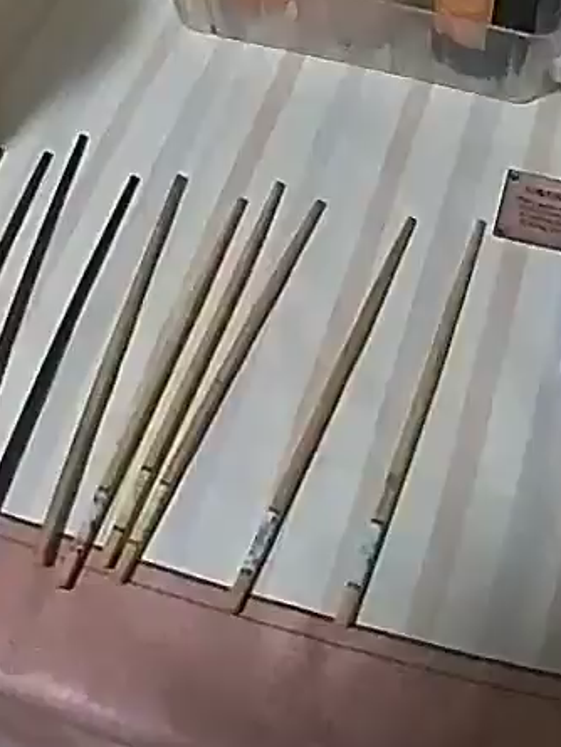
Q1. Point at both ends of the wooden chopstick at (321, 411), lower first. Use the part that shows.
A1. (232, 605) and (410, 216)

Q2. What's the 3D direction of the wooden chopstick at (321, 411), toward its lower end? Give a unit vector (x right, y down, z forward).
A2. x=-0.40, y=0.83, z=-0.39

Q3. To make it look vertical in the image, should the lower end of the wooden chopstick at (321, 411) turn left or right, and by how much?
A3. Turn it right by 25 degrees

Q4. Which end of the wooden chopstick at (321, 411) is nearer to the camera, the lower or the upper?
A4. Lower

